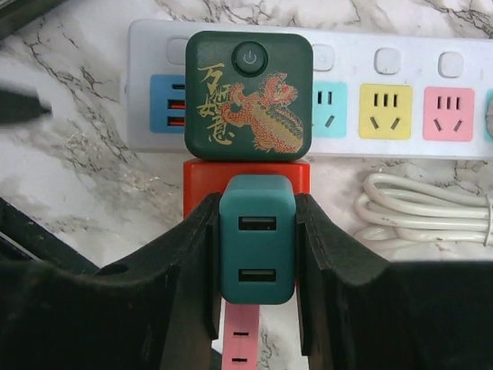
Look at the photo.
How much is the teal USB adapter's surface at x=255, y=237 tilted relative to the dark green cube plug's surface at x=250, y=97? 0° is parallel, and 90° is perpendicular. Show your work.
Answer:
Normal (right, down, forward): (-0.09, 0.16, -0.98)
Other normal: (-0.01, 0.09, -1.00)
Result: 6°
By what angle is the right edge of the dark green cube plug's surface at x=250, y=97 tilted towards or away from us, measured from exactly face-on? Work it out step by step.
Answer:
Normal (right, down, forward): (-0.01, 0.09, -1.00)
Result: 0°
